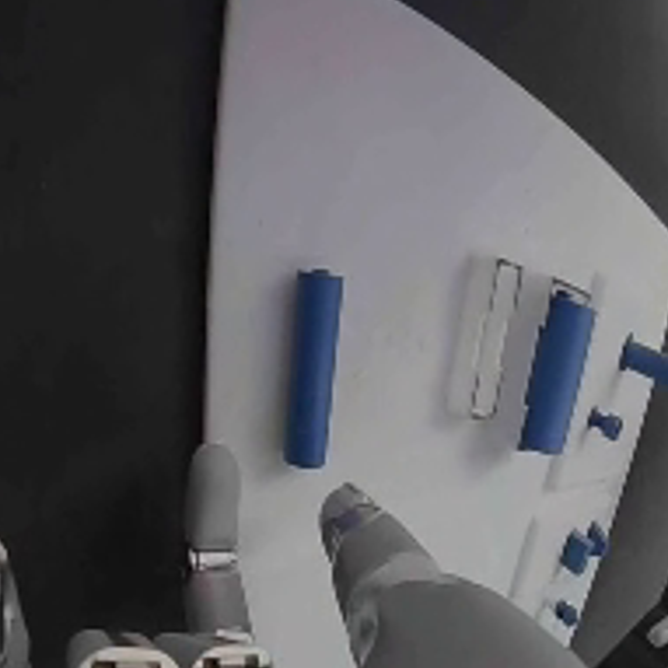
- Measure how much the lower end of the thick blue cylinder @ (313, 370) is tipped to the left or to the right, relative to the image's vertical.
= Left by 5°
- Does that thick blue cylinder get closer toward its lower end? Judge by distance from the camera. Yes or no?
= No
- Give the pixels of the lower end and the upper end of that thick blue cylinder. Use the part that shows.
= (305, 467) and (321, 270)
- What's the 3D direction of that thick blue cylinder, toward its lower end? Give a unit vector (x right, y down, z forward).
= [-0.11, 0.99, 0.13]
